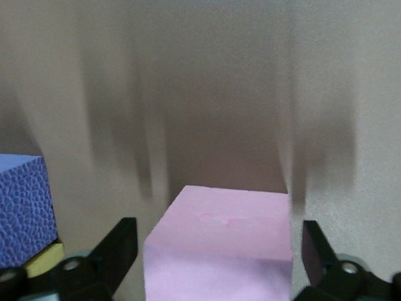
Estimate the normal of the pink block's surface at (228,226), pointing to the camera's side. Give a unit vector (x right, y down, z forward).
(0.02, -0.97, -0.24)
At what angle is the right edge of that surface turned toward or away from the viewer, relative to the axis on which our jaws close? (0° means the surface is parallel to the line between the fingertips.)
Away by 4 degrees
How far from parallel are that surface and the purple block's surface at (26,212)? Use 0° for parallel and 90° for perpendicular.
86 degrees
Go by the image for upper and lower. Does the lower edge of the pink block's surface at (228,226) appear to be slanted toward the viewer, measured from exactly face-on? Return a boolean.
True
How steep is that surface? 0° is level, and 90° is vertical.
87 degrees
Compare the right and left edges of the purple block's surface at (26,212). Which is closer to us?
Left
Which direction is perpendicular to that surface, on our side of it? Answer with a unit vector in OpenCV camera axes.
(0.96, 0.03, -0.29)
